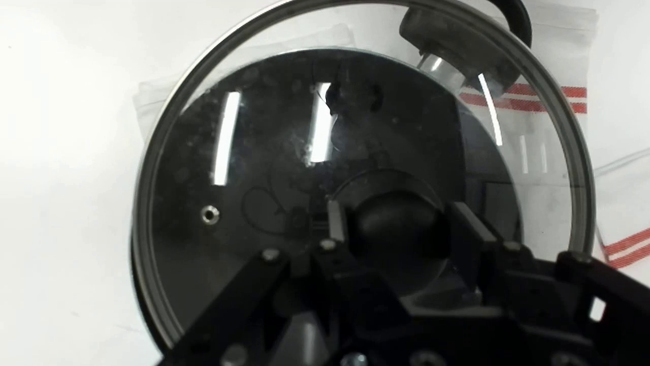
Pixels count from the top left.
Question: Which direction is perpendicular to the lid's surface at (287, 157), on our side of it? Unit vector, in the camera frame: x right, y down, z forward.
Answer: x=0.07, y=0.04, z=-1.00

